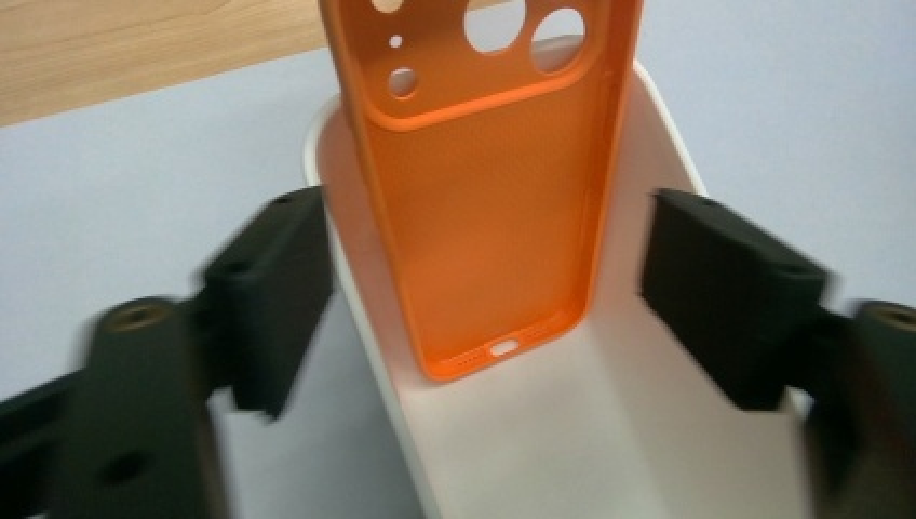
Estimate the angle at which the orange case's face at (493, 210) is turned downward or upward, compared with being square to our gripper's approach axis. down by 25 degrees
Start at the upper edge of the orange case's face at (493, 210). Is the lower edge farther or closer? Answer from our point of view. farther
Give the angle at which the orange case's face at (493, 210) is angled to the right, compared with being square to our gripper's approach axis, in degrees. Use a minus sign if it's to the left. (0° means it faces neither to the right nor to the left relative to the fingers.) 21
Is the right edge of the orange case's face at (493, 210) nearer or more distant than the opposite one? more distant
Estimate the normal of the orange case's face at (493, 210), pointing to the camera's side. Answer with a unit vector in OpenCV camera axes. x=0.33, y=0.64, z=-0.69
